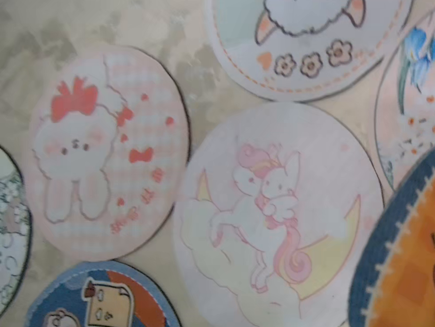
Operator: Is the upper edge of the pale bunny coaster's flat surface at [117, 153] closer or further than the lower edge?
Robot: further
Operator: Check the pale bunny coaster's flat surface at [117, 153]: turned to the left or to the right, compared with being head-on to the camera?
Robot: to the left
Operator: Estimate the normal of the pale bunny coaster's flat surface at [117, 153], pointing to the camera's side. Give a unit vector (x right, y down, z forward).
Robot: (-0.68, -0.24, -0.69)
